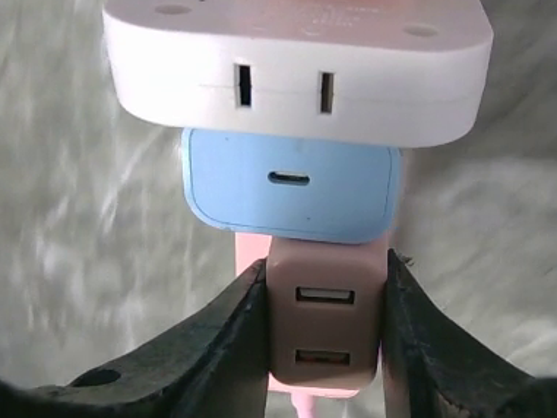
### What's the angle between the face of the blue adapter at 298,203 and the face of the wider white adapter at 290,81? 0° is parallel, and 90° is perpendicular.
2°

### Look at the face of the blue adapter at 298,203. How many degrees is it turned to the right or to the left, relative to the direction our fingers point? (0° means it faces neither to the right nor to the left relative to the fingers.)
To the left by 1°

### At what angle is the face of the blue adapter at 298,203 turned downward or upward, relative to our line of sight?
Downward by 32°

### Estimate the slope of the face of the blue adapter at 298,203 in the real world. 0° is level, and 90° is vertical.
13°

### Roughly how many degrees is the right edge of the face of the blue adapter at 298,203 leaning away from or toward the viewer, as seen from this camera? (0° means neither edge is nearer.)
Toward the viewer by 7°

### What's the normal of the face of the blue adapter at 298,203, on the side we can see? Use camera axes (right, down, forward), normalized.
[-0.14, 0.53, -0.83]

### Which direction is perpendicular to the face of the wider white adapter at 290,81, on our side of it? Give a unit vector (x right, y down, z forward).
[-0.16, 0.55, -0.82]

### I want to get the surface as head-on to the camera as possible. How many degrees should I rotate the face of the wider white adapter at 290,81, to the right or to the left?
Turn it to the right by 9°

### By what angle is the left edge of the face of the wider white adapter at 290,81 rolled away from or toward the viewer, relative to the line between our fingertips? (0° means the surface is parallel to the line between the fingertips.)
Away from the viewer by 3°

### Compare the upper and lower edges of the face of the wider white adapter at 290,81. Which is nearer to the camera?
The upper edge

